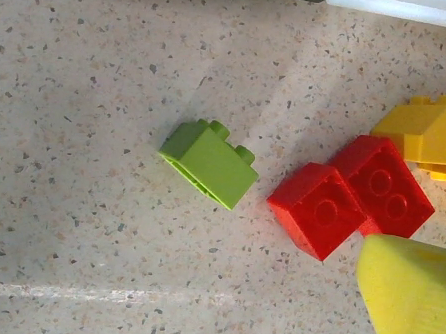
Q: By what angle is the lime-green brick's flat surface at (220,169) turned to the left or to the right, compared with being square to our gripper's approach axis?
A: To the right by 17°.
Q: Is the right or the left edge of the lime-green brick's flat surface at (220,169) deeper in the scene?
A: The right edge.
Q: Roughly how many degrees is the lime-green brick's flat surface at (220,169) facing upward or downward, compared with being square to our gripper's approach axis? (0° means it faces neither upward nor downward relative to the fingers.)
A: Upward by 28°.
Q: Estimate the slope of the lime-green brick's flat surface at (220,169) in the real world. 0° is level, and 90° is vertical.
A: 1°.
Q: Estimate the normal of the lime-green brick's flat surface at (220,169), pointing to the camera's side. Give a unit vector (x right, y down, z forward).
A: (0.40, 0.13, -0.91)
